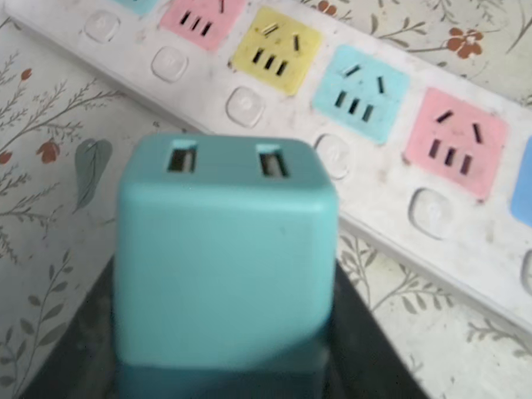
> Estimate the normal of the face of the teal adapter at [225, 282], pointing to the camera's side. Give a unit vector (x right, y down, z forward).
[0.10, 0.44, -0.89]
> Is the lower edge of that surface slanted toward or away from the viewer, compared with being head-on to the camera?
Away from the viewer
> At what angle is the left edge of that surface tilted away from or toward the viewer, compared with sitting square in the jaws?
1 degree away from the viewer
